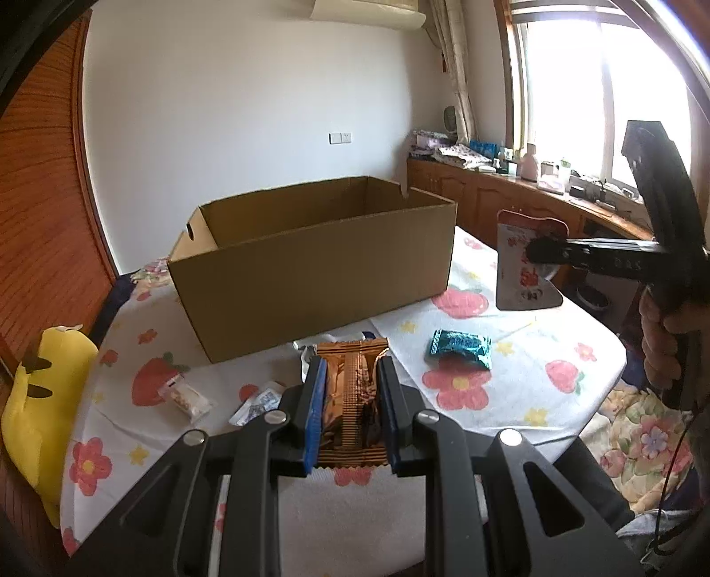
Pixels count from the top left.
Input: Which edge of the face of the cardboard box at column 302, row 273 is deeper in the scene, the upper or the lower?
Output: lower
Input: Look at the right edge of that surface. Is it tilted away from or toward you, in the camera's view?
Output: away
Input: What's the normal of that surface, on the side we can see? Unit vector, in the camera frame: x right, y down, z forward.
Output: [0.41, 0.51, -0.76]
